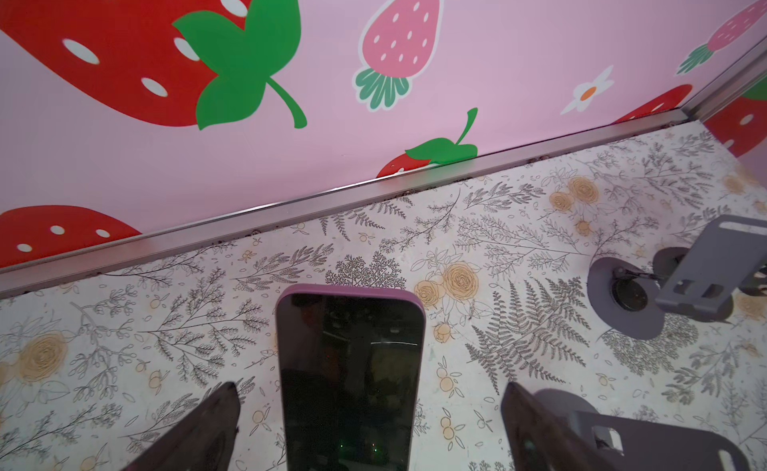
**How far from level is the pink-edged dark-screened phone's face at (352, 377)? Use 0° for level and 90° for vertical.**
43 degrees

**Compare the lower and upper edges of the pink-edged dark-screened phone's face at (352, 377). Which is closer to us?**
upper

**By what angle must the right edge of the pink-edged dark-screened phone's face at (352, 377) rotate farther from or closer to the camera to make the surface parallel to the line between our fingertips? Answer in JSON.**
{"turn": "farther", "degrees": 2}

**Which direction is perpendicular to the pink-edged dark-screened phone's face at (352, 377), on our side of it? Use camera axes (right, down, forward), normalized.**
(0.01, 0.30, -0.96)

